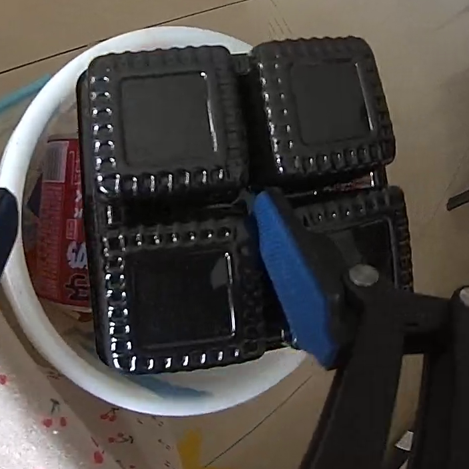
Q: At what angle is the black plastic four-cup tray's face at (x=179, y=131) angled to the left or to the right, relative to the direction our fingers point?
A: left by 3°
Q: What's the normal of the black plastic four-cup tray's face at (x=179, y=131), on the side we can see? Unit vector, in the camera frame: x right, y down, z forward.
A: [0.22, 0.05, -0.97]
